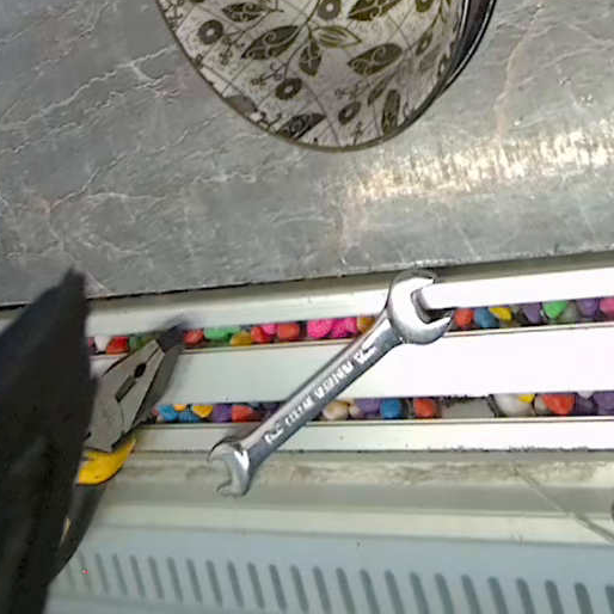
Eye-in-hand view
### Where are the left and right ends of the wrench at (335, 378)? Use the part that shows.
(215, 482) and (440, 286)

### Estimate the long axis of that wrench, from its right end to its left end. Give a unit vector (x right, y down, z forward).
[-0.60, 0.46, 0.66]

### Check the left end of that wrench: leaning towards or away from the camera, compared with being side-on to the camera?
Away

